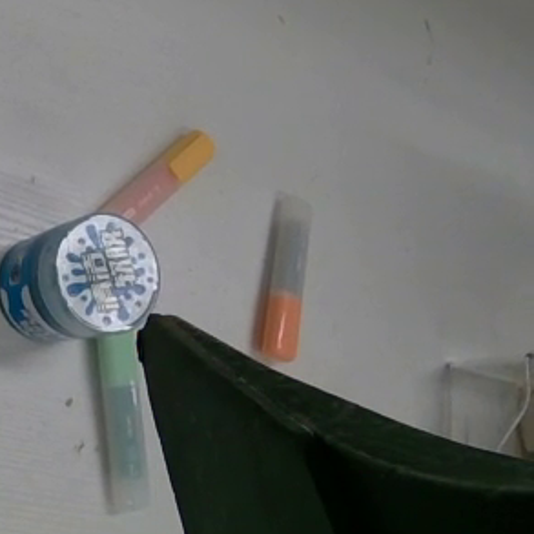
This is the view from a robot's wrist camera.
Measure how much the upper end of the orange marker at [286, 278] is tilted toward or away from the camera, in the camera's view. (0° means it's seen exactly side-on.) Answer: Away by 31°
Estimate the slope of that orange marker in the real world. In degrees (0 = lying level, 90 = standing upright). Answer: 9°
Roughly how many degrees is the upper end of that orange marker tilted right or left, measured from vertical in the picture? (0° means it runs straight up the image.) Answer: Right by 7°
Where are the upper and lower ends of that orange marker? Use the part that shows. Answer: [296, 196] and [277, 360]
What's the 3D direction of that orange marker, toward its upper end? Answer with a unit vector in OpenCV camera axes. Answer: (0.11, -0.85, 0.52)
